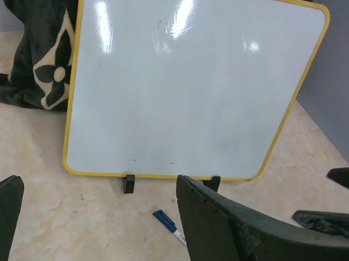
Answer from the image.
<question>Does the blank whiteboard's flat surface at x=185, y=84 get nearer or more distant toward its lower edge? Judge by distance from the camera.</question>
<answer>More distant.</answer>
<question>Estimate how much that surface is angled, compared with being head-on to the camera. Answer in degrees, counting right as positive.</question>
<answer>26</answer>
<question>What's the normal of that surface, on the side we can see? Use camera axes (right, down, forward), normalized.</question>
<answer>(0.40, 0.36, -0.84)</answer>
